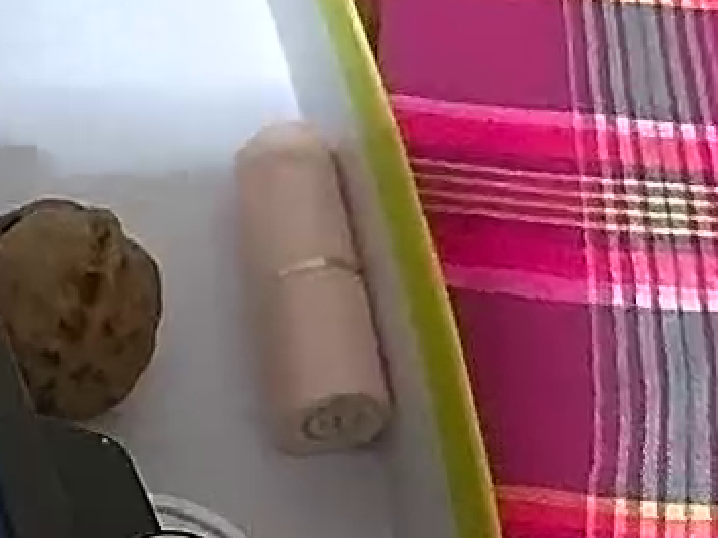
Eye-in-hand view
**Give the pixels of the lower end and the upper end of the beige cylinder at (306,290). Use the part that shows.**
(336,455) and (269,127)

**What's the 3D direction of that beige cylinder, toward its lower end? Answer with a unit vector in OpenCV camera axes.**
(0.22, 0.81, -0.55)

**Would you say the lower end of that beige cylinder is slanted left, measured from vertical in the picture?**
No.

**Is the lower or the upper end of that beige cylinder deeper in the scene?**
The upper end.

